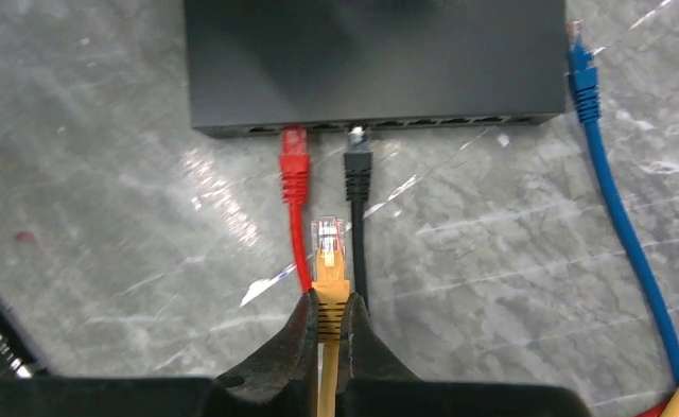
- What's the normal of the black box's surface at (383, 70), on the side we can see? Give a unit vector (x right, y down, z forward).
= x=-0.06, y=-0.01, z=-1.00
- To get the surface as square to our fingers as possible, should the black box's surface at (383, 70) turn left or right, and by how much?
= Turn it right by 3 degrees
